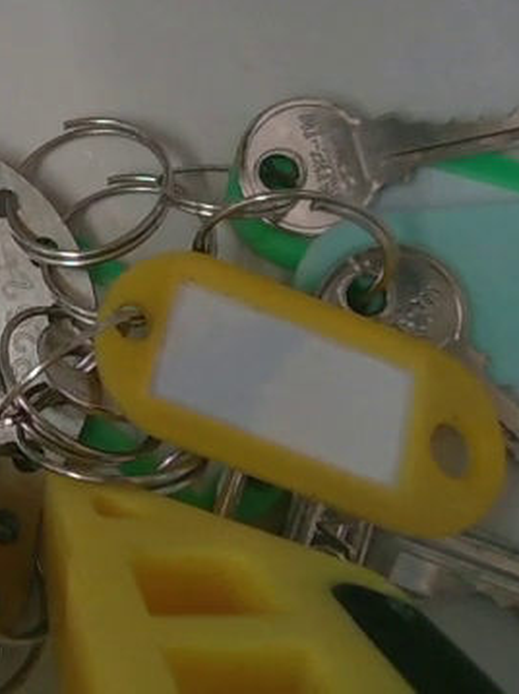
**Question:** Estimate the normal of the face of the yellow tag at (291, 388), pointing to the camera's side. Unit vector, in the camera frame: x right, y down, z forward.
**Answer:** x=0.22, y=-0.13, z=-0.97

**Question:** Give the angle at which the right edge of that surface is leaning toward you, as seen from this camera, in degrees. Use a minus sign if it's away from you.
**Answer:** -15

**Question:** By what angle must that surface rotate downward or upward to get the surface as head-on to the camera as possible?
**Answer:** Turn it down by 5°.

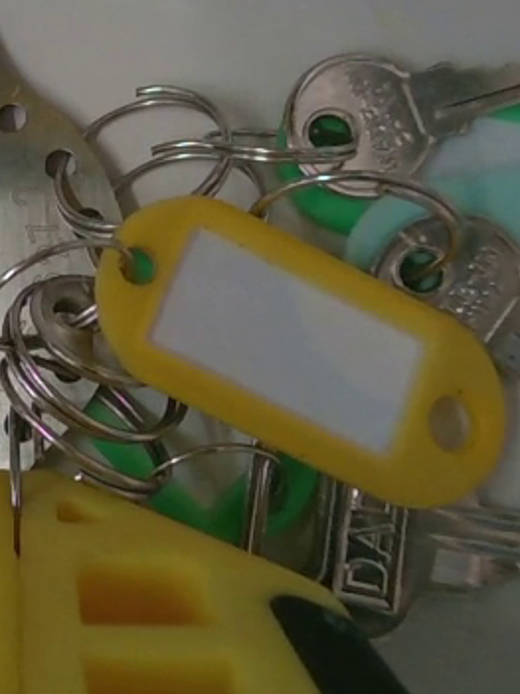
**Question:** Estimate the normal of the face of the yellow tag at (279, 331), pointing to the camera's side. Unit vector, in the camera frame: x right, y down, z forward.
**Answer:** x=0.27, y=-0.06, z=-0.96

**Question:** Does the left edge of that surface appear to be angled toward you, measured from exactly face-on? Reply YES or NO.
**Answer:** YES

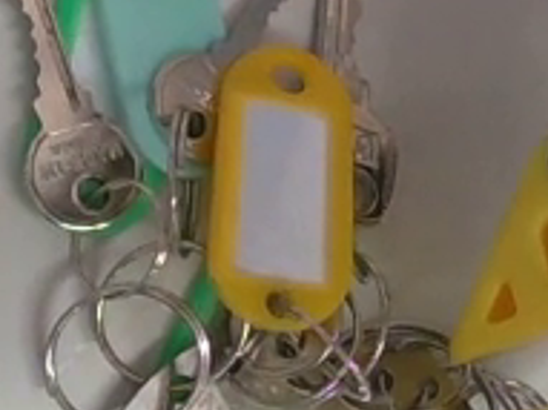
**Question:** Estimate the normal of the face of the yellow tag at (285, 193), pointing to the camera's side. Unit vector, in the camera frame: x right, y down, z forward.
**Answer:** x=0.33, y=-0.32, z=-0.89

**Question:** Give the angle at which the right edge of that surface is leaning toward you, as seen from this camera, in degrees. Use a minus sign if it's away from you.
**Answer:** -21

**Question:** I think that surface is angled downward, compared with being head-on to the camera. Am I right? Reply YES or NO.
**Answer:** NO

